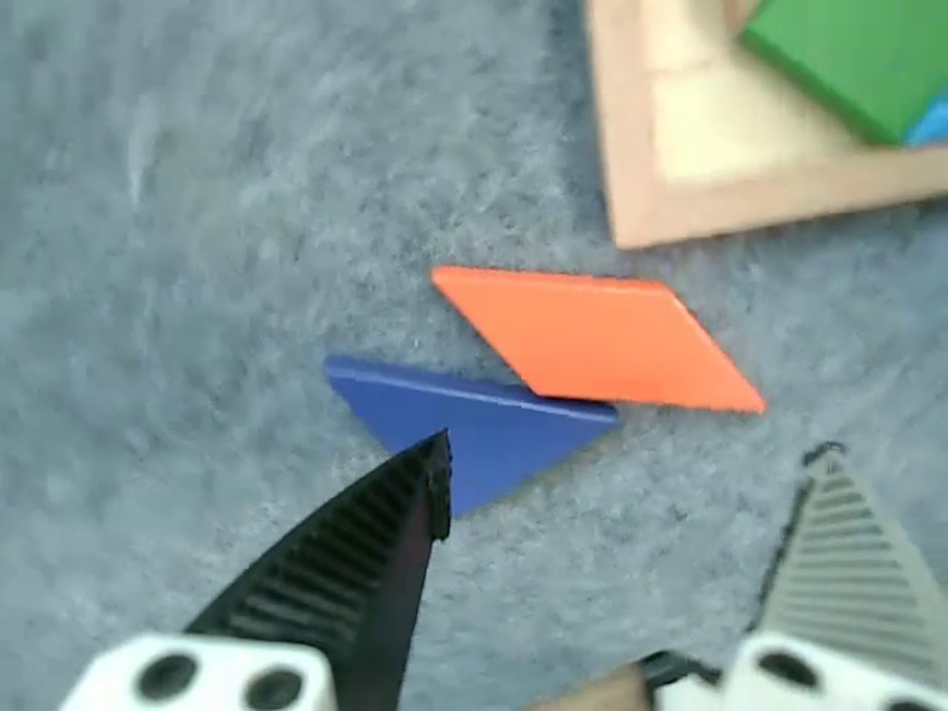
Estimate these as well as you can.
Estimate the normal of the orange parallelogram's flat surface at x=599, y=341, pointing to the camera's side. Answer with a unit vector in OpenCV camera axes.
x=-0.05, y=0.32, z=-0.95

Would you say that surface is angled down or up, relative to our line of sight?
Down

